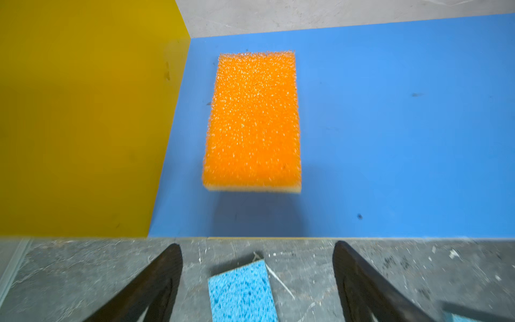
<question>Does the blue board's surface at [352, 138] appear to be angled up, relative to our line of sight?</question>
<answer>Yes</answer>
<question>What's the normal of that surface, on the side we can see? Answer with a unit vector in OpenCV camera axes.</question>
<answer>[-0.08, -0.37, -0.93]</answer>
